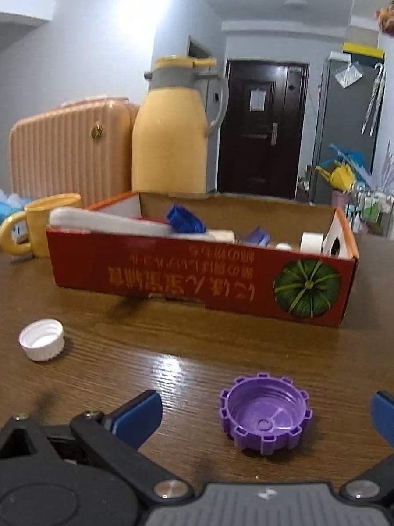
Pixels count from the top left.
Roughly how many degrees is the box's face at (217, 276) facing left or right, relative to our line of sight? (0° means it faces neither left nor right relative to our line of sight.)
Left by 17°
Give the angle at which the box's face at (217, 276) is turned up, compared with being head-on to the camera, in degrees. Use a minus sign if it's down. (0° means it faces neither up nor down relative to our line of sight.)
-27
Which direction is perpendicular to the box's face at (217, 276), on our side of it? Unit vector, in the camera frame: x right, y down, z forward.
(-0.32, 0.41, -0.86)
